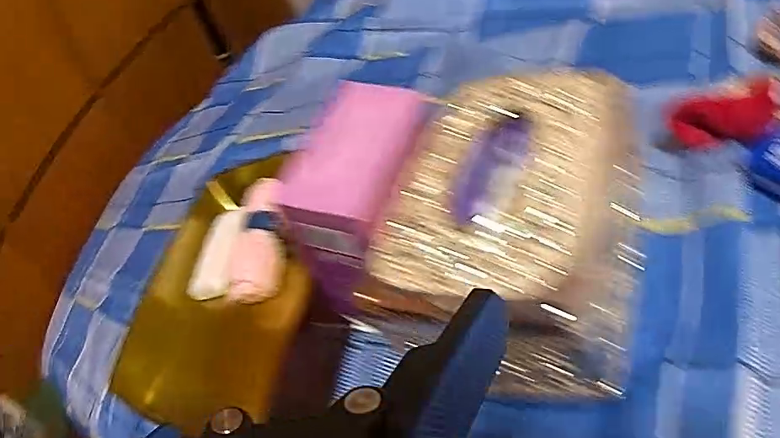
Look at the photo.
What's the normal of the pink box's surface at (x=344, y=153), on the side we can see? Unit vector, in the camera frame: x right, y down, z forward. [-0.21, -0.62, -0.76]
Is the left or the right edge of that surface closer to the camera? The right edge
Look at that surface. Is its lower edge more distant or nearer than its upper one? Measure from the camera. Nearer
